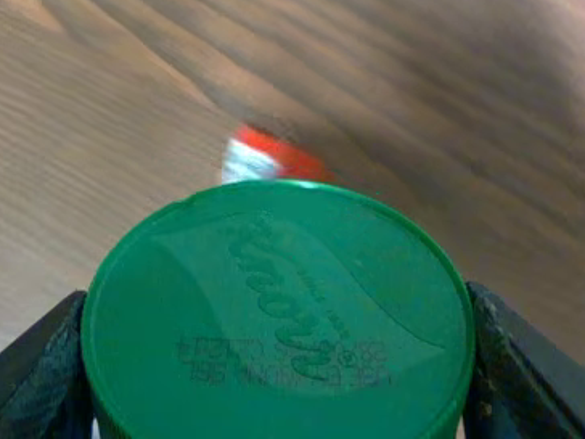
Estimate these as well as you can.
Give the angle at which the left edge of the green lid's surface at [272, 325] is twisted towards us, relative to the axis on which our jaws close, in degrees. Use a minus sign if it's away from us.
2
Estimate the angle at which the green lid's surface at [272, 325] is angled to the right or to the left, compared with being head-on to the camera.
right by 2 degrees
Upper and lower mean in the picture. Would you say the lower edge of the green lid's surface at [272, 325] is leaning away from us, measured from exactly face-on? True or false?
false
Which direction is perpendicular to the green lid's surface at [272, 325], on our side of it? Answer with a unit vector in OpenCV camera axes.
x=0.07, y=-0.61, z=-0.79
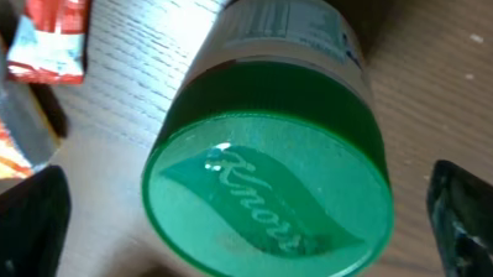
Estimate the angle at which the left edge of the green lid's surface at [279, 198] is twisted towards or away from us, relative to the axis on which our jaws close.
away by 8 degrees
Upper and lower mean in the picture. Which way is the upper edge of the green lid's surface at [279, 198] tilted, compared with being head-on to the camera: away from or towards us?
towards
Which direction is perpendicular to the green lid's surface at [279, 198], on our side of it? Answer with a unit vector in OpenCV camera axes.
x=-0.15, y=0.61, z=-0.78
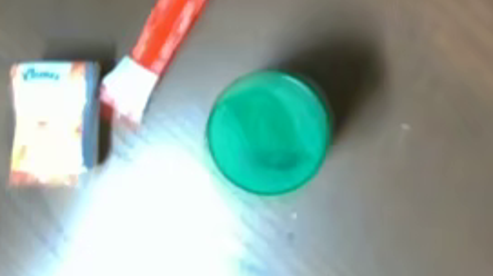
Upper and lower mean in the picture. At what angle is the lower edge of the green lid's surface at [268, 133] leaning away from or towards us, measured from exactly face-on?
away by 5 degrees
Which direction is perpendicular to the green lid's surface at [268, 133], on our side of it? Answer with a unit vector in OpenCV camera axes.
x=-0.17, y=0.09, z=-0.98
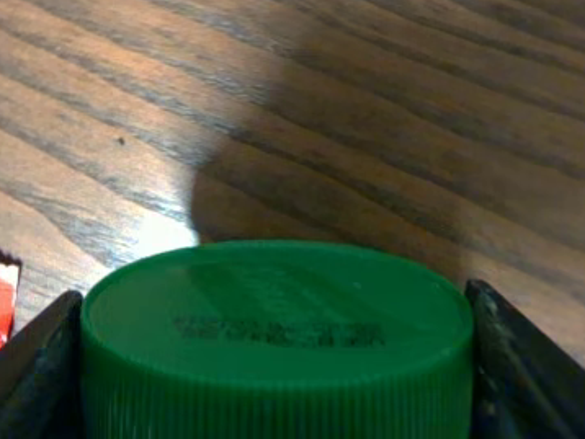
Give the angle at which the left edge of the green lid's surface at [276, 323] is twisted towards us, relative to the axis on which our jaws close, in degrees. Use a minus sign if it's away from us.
1
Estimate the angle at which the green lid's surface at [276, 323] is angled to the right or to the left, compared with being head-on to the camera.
right by 3 degrees
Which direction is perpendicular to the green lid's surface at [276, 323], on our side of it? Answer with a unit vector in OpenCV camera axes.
x=0.03, y=-0.97, z=-0.26
